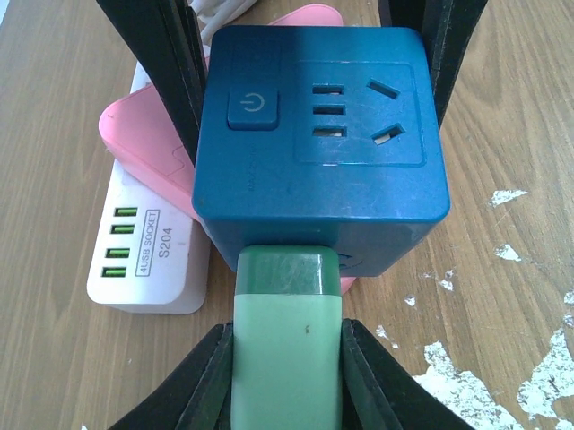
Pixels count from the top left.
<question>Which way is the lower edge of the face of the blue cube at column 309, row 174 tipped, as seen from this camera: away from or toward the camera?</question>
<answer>Toward the camera.</answer>
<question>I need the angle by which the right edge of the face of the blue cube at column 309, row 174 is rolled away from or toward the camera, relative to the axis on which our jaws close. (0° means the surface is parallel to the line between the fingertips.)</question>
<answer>0 degrees.</answer>
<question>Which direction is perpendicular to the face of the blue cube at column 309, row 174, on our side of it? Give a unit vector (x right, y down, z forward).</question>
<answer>x=-0.01, y=-0.35, z=-0.94</answer>
